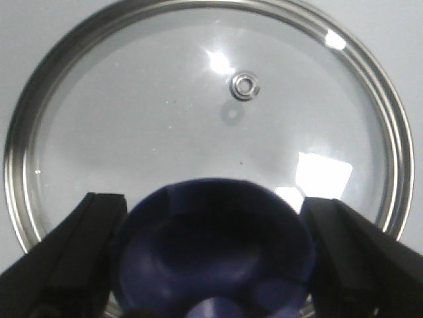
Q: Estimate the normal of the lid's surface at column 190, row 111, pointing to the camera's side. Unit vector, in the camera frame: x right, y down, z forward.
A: (0.00, 0.33, -0.94)
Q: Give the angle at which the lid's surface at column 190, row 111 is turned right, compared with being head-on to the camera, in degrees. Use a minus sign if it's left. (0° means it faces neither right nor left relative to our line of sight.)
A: -4
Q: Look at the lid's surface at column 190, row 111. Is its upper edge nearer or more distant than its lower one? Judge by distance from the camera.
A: Nearer
